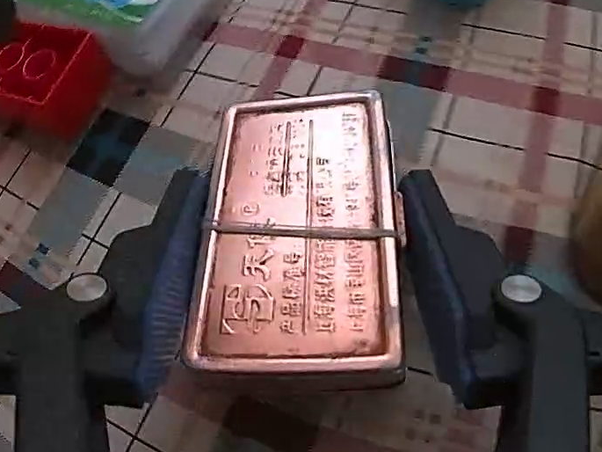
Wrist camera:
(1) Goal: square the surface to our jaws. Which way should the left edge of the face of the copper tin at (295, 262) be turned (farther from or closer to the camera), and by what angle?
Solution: turn it 7° closer to the camera
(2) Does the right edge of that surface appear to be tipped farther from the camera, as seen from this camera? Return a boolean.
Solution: false
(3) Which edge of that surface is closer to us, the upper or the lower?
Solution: the lower edge
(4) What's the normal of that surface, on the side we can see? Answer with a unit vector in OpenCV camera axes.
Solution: (-0.12, -0.52, -0.85)
